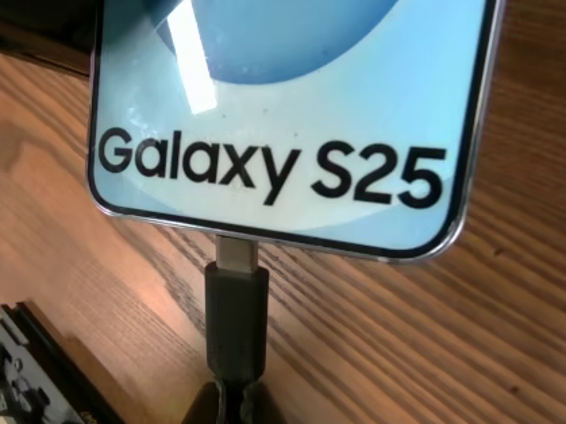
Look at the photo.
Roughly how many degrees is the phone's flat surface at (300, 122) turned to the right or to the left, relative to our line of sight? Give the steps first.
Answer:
Normal (right, down, forward): [-0.31, -0.01, -0.95]
Result: 17° left.
